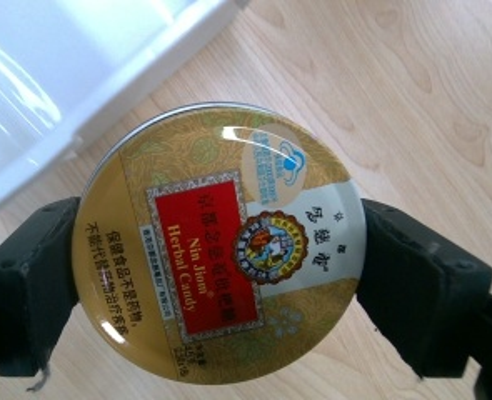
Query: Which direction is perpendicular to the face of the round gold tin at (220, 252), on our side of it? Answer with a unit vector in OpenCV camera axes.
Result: [0.22, 0.18, -0.96]
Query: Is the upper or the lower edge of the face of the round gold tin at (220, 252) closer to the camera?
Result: upper
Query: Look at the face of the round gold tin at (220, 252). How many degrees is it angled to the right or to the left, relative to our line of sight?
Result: right by 9°
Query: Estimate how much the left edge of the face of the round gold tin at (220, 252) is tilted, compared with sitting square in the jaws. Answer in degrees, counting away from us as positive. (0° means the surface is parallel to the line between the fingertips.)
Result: -3
